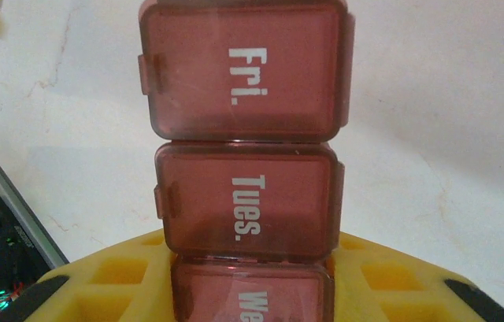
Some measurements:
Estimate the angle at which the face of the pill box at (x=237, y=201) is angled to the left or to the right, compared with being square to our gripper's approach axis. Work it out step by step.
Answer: Normal (right, down, forward): (-0.14, 0.30, -0.95)
Fingers: (0.01, -0.53, 0.85)
Result: To the left by 8 degrees
